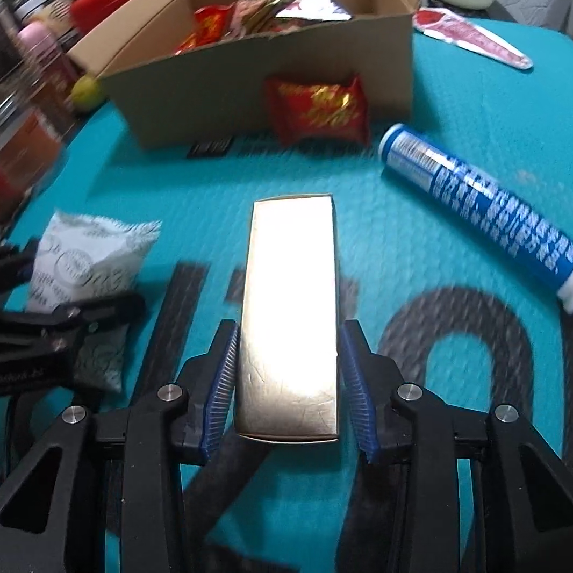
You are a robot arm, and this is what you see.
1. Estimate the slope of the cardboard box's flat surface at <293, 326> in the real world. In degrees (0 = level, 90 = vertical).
4 deg
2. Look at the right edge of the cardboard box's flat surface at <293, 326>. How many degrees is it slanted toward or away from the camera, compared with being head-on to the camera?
toward by 7 deg
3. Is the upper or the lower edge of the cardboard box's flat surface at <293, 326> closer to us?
lower
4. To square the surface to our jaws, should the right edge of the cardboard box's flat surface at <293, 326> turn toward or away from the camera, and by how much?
turn it away from the camera by 8 deg
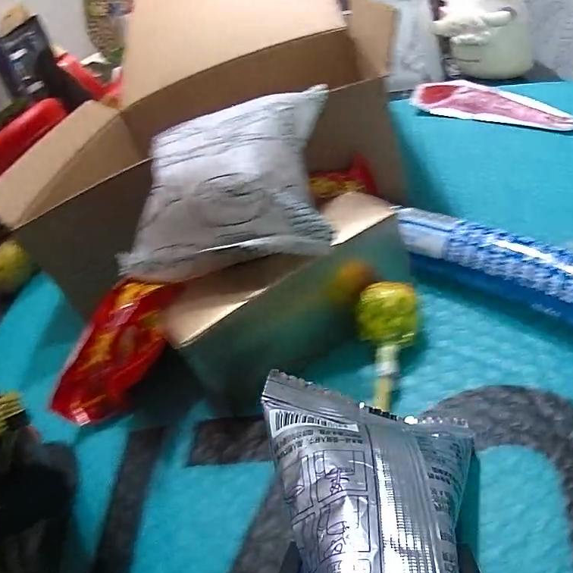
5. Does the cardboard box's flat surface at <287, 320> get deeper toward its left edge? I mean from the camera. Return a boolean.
false
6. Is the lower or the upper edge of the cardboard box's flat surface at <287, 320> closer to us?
upper
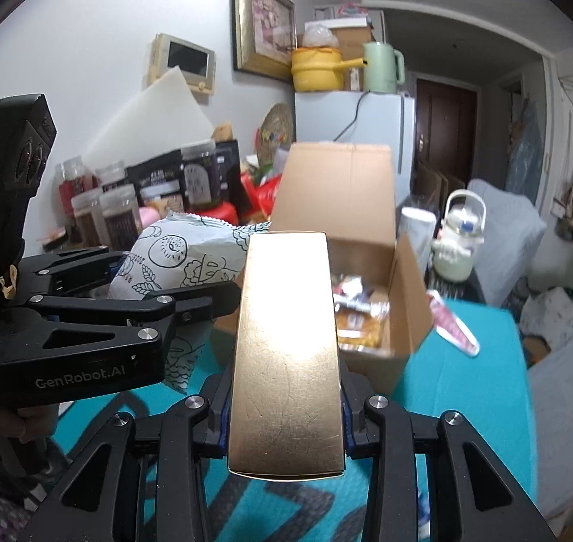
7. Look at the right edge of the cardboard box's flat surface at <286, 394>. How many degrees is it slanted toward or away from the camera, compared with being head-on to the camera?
toward by 1 deg
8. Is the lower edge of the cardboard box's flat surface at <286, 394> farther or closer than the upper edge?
closer
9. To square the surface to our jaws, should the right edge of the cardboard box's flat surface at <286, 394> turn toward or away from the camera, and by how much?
turn it away from the camera by 1 deg
